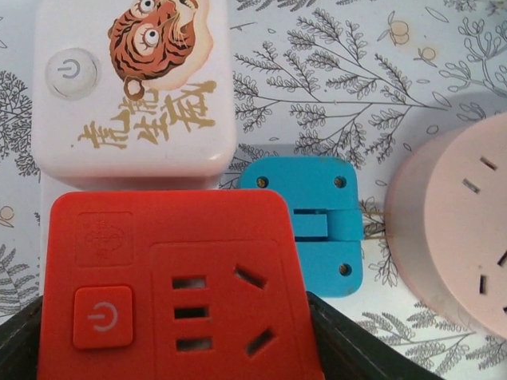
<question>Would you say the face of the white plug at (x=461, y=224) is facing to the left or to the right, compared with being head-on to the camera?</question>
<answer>right</answer>
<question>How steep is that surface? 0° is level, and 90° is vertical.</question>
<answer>0 deg</answer>
